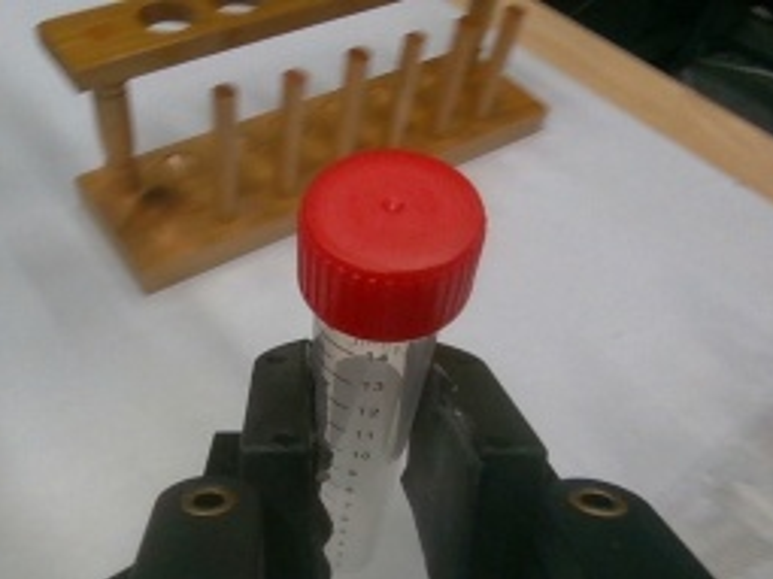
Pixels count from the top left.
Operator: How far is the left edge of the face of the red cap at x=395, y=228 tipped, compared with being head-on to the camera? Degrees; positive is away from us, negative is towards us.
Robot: -7
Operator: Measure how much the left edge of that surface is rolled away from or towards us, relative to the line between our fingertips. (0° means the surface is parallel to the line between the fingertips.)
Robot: 2° away.
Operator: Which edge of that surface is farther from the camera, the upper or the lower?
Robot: Upper.
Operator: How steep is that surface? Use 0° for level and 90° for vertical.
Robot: 8°.
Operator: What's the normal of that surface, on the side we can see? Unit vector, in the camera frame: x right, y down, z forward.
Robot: x=0.09, y=-0.60, z=-0.79
